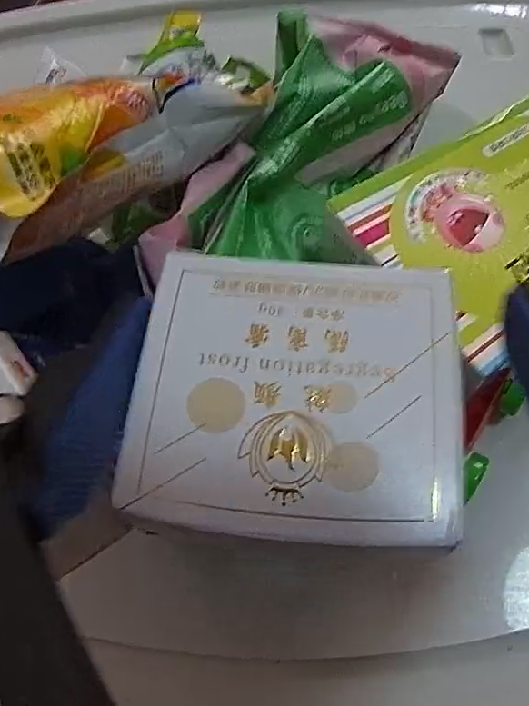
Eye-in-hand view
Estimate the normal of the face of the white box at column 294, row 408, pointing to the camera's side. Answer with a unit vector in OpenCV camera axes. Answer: [-0.08, -0.32, -0.94]
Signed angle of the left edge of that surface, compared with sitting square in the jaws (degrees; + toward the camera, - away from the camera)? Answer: 1
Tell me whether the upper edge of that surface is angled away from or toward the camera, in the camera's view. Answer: away from the camera
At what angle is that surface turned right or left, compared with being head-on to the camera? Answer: 2 degrees left
